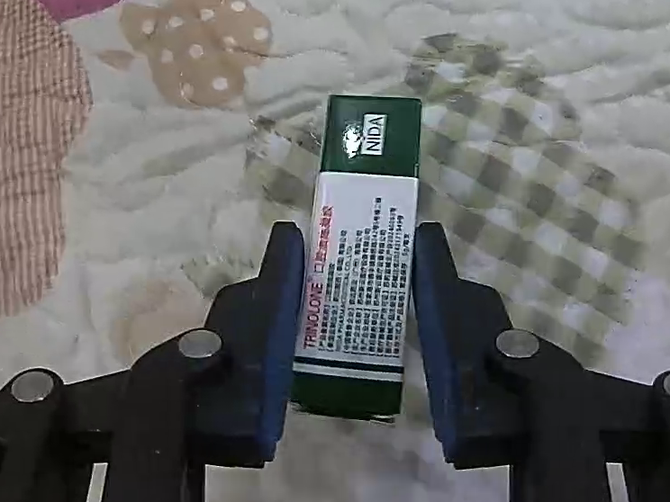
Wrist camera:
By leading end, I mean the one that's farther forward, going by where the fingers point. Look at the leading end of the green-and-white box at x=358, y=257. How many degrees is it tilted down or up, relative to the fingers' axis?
Up by 48 degrees.

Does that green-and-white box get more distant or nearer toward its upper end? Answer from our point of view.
More distant.

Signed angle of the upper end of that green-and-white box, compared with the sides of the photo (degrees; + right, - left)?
6

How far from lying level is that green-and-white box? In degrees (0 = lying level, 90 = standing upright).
3 degrees.

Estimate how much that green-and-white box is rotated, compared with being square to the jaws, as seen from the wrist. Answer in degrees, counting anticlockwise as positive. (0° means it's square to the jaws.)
-8

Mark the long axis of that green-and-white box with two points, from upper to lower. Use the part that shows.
x=375, y=94 and x=340, y=418

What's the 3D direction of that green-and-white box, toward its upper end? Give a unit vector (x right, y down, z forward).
[0.12, -0.97, 0.21]

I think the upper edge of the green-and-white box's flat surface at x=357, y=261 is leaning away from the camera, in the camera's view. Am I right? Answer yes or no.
Yes.

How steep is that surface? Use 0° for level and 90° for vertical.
6 degrees.

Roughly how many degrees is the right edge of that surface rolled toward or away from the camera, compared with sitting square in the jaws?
Toward by 2 degrees.

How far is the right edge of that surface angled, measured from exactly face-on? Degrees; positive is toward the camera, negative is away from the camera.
1

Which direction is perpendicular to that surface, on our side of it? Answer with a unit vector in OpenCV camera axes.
[-0.06, -0.22, -0.97]

